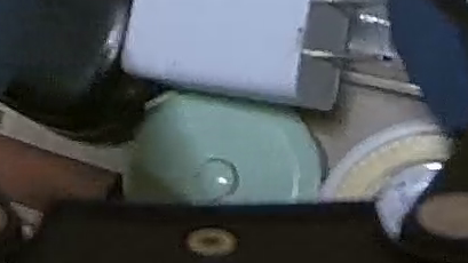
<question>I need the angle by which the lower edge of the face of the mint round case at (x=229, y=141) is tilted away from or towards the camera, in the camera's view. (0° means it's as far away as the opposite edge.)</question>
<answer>5 degrees towards the camera.</answer>
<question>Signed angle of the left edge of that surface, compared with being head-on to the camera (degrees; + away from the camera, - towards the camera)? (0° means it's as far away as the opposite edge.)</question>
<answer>17</answer>
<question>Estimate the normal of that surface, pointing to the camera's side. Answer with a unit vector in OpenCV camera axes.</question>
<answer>x=-0.29, y=-0.10, z=-0.95</answer>
